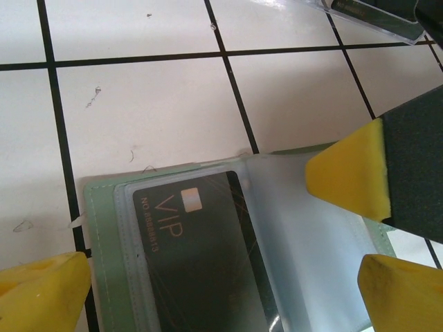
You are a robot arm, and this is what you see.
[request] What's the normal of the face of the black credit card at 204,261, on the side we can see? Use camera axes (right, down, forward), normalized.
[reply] x=0.27, y=-0.31, z=-0.91
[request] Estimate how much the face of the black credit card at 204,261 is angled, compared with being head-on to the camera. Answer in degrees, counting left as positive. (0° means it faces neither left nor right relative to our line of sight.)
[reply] -12
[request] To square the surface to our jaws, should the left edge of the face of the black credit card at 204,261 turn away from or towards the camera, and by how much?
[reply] Turn it 16° away from the camera.
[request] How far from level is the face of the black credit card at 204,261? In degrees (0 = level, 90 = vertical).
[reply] 1°.
